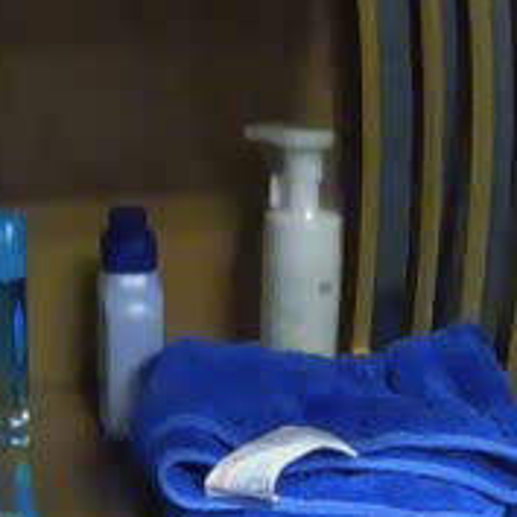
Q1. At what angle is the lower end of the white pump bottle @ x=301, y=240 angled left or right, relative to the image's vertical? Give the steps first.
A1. Ends: lower x=299, y=353; upper x=299, y=126
Result: 0 deg

